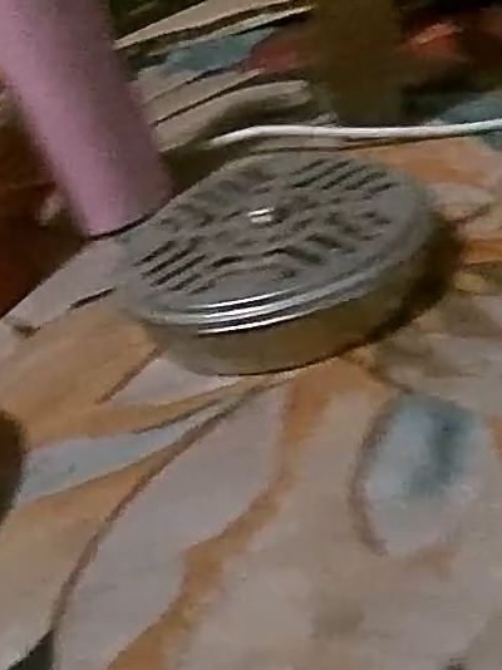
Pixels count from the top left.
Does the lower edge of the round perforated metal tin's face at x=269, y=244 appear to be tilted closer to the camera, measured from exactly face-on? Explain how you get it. Normal (right, down, forward): x=-0.28, y=-0.75, z=-0.60
Result: yep
